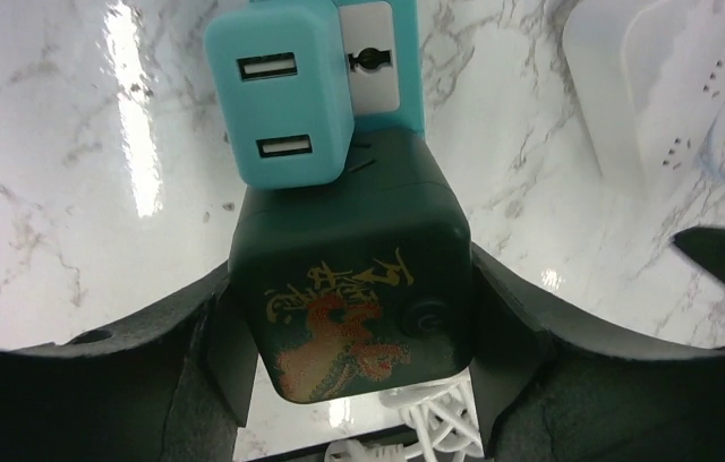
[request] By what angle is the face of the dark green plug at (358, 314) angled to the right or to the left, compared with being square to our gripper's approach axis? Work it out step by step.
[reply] Normal (right, down, forward): x=0.10, y=0.49, z=-0.87
Fingers: x=0.01, y=-0.82, z=0.57
Result: 7° right.
